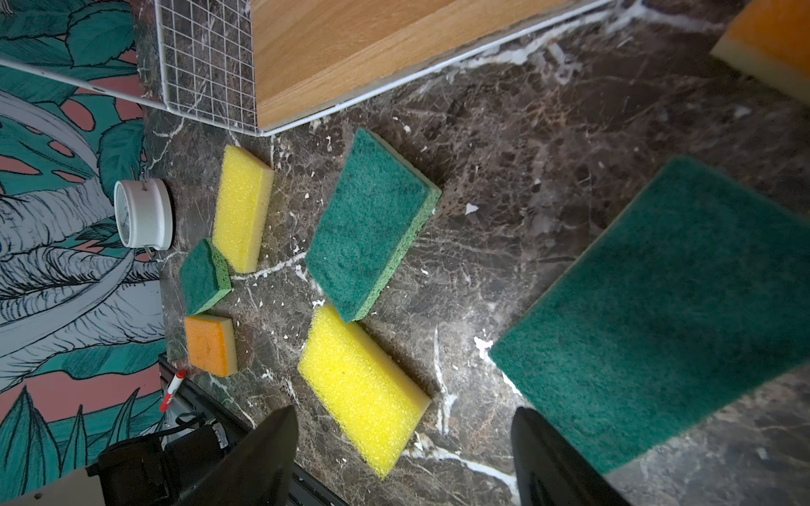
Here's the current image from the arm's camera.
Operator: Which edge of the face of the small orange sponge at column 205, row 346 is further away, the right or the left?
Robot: left
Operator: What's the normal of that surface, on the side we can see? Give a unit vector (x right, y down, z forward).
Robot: [-0.55, 0.05, -0.83]
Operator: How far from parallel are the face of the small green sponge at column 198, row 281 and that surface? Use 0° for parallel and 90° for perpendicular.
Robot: 2°
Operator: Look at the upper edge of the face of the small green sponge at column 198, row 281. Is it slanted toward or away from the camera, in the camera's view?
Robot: toward
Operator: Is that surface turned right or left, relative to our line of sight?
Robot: left
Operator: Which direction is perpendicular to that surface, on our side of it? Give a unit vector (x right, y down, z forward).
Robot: [-0.58, 0.07, -0.81]
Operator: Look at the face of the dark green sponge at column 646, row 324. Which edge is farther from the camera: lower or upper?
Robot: lower
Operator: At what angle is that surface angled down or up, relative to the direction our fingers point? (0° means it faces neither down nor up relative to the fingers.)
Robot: 20° up
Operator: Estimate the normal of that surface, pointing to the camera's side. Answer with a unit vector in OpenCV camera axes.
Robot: [-0.57, 0.07, -0.82]
